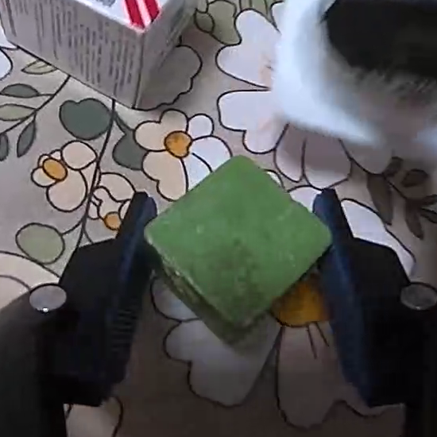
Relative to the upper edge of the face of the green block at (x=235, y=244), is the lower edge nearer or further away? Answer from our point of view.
nearer
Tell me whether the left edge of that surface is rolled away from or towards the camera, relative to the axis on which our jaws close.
towards
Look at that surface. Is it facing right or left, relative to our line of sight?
right
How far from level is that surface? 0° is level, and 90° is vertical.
3 degrees
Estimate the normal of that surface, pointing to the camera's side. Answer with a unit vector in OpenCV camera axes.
(0.13, -0.32, -0.94)
